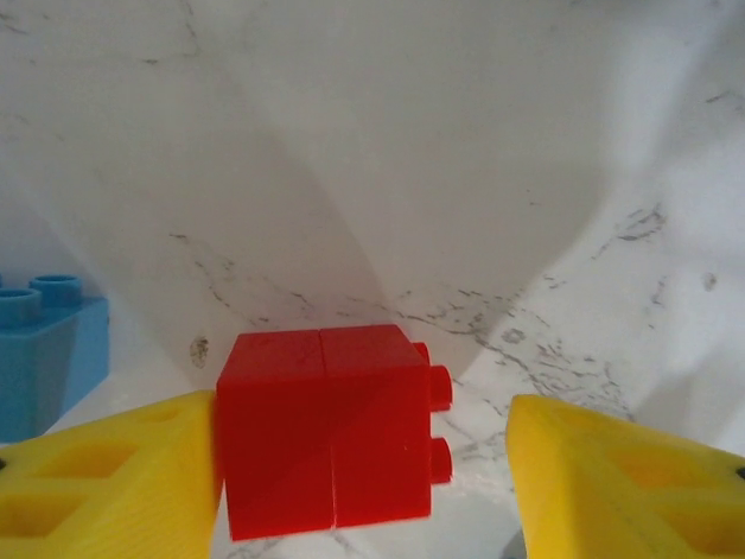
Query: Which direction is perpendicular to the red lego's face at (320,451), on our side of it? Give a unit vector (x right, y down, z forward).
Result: (0.14, 0.15, -0.98)
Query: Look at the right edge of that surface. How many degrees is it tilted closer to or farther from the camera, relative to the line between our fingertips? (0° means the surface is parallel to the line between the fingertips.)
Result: 8° farther
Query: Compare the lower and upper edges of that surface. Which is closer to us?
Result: Upper
